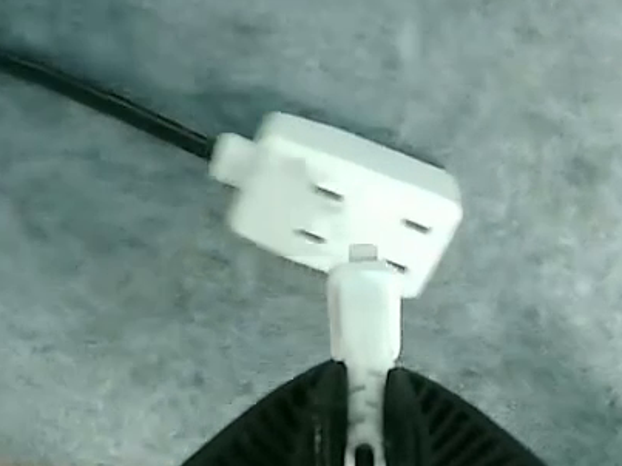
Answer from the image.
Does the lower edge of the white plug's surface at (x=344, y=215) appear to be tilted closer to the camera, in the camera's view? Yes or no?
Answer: no
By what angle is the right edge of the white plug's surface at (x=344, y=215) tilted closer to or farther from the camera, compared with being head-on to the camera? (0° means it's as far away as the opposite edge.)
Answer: 3 deg closer
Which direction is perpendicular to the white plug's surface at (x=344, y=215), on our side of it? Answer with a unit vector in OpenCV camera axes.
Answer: [-0.09, 0.45, -0.89]
